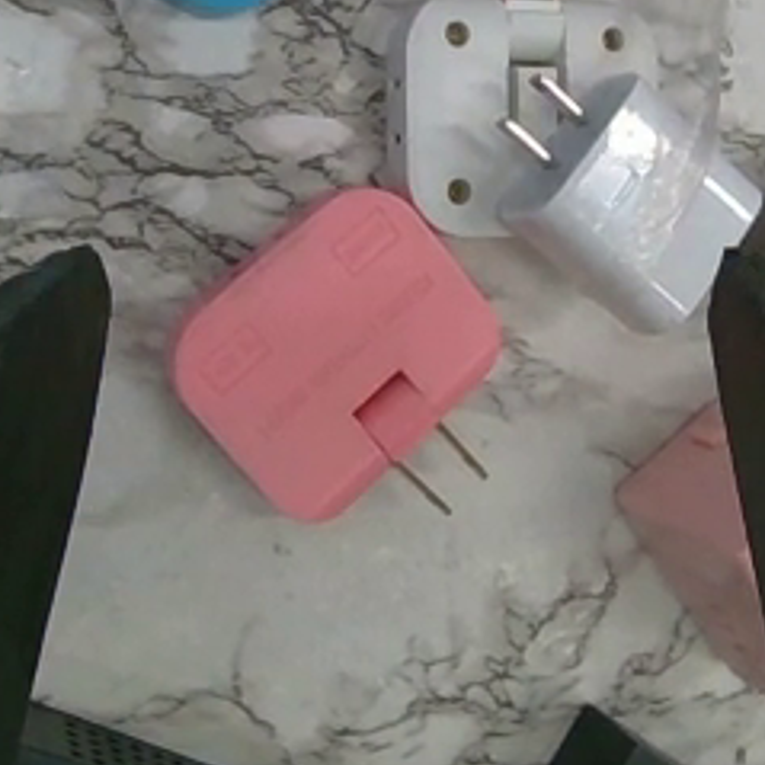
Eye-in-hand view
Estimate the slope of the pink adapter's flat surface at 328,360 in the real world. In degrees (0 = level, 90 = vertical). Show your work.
Normal (right, down, forward): x=0.31, y=0.17, z=-0.94
Up: x=0.30, y=0.14, z=-0.94
Result: 1 deg
